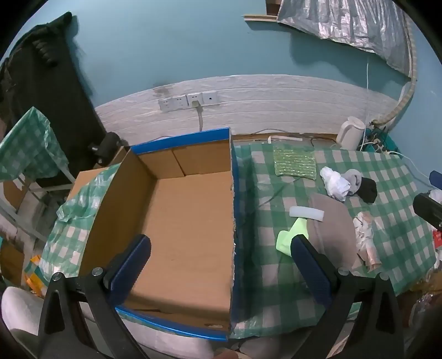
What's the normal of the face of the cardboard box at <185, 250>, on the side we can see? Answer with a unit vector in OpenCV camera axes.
(-0.16, -0.63, -0.76)

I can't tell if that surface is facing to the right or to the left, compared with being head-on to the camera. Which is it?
Left.

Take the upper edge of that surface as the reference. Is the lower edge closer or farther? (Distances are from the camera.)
Closer.

